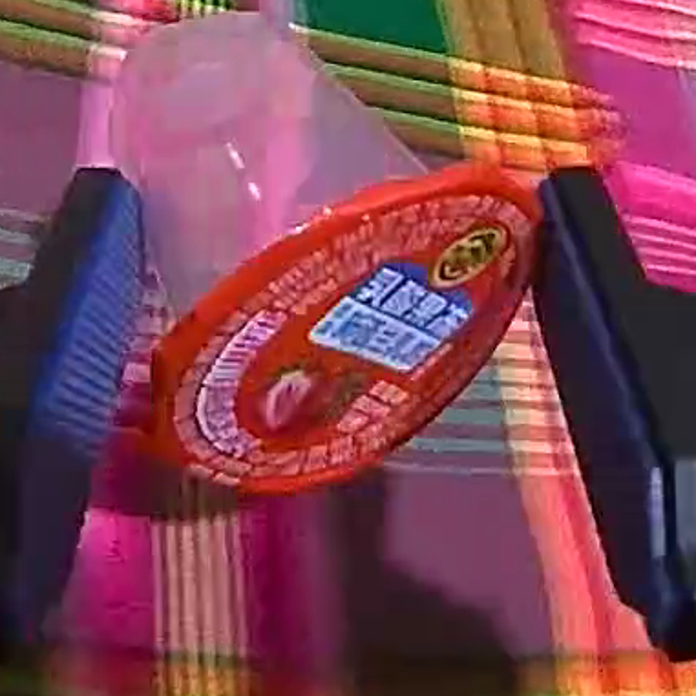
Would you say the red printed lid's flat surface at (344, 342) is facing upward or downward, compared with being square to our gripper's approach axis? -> downward
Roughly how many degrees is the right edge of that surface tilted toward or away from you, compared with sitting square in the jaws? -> 26 degrees away from me
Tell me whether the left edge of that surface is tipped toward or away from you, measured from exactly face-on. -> toward me
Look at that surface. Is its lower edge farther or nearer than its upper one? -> farther
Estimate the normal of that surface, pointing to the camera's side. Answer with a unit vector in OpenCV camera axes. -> (0.46, 0.70, -0.54)
